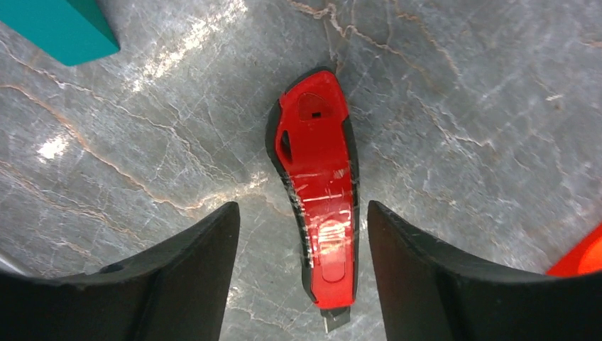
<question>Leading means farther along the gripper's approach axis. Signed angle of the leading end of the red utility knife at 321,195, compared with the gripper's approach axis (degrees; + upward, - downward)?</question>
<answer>67</answer>
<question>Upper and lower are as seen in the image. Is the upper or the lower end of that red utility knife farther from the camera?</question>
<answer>the lower end</answer>
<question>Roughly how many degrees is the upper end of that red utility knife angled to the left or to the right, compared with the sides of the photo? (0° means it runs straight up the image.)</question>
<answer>to the left by 8°</answer>
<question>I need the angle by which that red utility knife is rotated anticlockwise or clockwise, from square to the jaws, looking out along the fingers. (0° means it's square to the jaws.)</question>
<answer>anticlockwise by 9°</answer>
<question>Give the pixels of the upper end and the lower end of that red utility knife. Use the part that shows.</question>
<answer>302,70 and 341,329</answer>
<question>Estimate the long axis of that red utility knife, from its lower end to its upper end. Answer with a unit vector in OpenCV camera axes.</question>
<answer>x=-0.16, y=-0.88, z=-0.45</answer>
